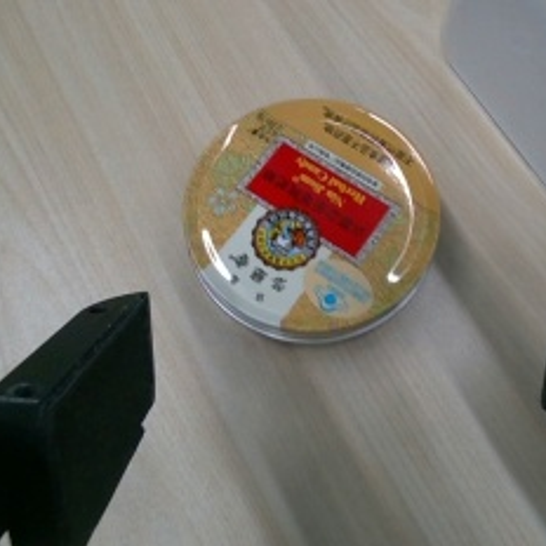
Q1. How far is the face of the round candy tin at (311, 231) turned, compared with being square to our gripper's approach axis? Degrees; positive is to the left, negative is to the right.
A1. 1

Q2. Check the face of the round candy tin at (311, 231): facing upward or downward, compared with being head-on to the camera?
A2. up

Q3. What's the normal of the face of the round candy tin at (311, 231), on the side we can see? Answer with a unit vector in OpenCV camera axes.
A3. [-0.05, -0.33, -0.94]

